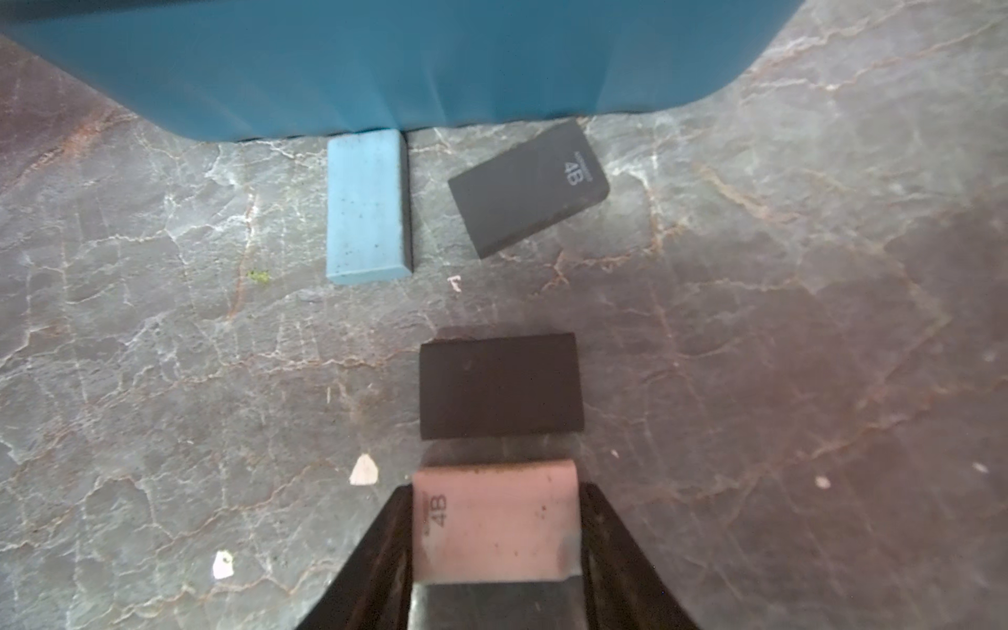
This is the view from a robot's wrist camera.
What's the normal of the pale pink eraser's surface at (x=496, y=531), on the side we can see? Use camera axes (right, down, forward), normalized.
(-0.03, -0.16, -0.99)
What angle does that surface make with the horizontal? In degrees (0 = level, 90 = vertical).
3°.
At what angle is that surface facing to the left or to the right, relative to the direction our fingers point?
3° left.
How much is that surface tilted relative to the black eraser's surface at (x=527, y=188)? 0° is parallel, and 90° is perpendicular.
3°.
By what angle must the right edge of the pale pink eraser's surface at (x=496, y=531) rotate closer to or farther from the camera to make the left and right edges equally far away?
Turn it 3° farther from the camera.
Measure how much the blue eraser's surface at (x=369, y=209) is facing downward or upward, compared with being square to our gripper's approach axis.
38° up.
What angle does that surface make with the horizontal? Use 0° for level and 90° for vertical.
0°.
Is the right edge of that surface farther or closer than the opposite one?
Closer.
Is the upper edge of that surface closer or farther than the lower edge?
Farther.
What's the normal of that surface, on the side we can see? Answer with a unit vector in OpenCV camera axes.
(-0.08, -0.18, -0.98)
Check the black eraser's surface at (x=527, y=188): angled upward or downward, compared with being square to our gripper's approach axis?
Up.
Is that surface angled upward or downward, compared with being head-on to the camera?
Up.
